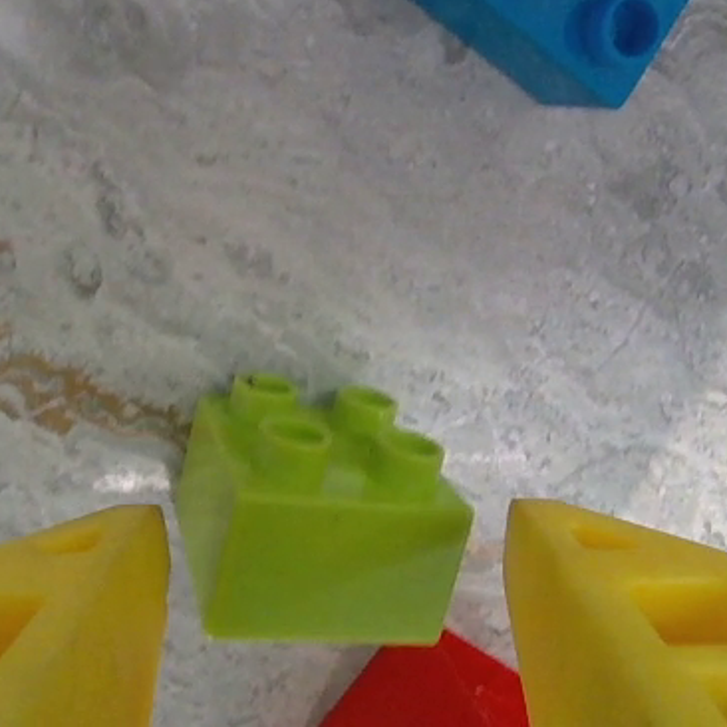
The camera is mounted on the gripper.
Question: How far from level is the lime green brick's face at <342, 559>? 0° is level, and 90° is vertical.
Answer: 3 degrees

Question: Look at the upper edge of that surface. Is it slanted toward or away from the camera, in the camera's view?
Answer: toward the camera

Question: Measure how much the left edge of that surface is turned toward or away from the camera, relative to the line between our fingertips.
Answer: toward the camera by 14 degrees

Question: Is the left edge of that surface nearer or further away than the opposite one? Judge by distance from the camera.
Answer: nearer

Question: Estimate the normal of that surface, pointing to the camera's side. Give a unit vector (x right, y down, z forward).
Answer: x=0.28, y=0.33, z=-0.90

